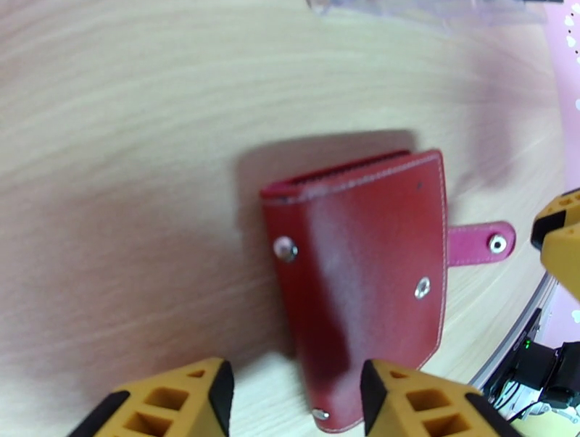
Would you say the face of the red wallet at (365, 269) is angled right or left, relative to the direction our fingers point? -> Right.
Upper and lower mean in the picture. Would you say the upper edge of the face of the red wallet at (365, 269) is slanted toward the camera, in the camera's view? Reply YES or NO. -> YES
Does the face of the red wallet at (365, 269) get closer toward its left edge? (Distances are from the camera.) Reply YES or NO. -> YES
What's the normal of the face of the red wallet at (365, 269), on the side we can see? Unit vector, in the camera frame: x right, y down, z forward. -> [0.50, 0.15, -0.85]
